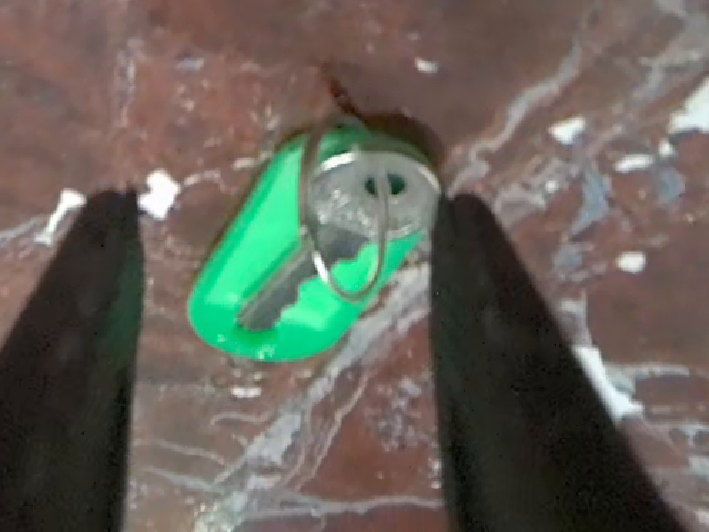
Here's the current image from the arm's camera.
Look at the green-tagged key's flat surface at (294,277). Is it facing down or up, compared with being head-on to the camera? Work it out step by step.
Normal (right, down, forward): [-0.04, 0.86, -0.51]
Result: Down.
